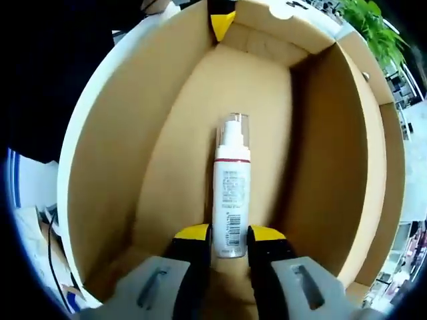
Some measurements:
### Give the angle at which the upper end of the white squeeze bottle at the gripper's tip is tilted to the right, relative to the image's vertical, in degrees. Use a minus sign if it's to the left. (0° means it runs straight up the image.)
3

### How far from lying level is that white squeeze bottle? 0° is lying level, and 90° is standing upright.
1°

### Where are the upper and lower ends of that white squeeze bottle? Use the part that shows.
[234, 113] and [227, 258]

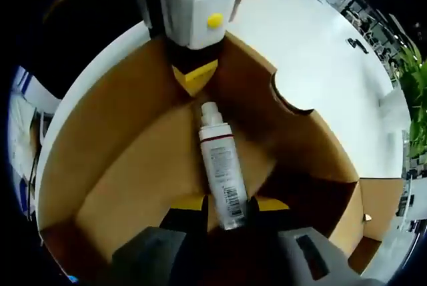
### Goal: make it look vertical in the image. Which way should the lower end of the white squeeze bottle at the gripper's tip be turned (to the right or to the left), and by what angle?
turn it to the left by 13°

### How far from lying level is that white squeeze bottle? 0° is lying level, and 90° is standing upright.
5°

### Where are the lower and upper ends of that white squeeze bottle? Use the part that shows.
[237, 227] and [208, 102]

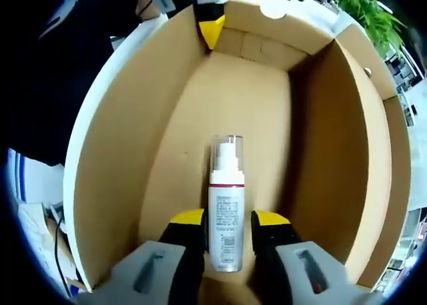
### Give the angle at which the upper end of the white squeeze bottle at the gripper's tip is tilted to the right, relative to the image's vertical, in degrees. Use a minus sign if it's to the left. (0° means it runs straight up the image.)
1

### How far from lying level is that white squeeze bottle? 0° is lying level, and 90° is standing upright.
5°

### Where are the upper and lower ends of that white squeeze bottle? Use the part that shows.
[227, 135] and [224, 271]

